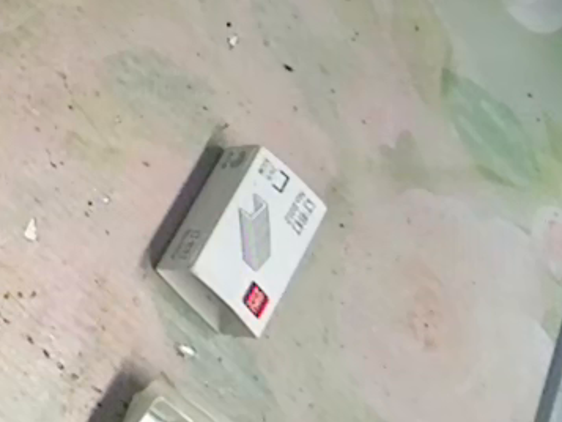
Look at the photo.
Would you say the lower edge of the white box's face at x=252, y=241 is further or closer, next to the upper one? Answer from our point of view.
Closer.
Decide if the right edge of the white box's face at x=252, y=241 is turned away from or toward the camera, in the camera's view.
Away.
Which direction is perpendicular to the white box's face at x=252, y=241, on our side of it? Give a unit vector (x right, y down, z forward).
[0.67, -0.13, -0.73]
